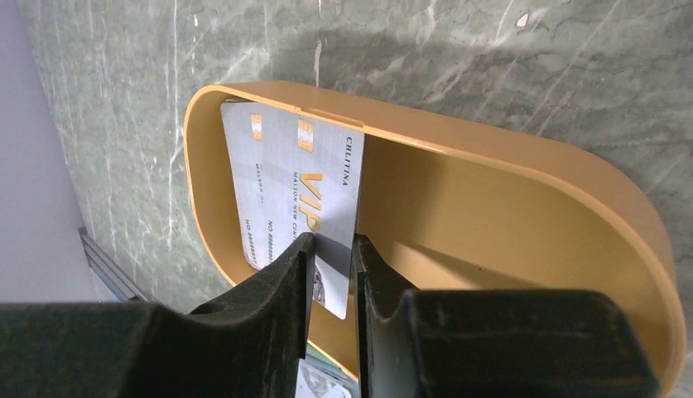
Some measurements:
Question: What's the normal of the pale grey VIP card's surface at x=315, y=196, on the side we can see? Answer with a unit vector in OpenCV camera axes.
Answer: x=-0.63, y=0.32, z=-0.70

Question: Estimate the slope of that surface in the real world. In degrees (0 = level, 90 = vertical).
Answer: 1°

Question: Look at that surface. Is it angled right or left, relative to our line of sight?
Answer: left

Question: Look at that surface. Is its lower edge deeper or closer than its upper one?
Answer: deeper

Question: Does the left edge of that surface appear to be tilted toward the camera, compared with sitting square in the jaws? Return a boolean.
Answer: false

